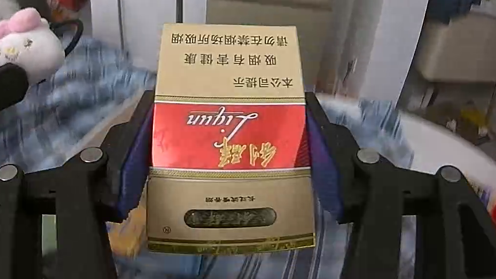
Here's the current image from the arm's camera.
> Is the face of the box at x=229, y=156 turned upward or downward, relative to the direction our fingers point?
Up.
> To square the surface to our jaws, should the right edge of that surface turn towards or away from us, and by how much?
Turn it towards us by 2°.
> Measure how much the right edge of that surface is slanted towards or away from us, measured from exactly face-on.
Away by 3°.
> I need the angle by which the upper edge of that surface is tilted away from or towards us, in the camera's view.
0°.
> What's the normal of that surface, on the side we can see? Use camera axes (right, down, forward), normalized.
[0.11, -0.06, -0.99]
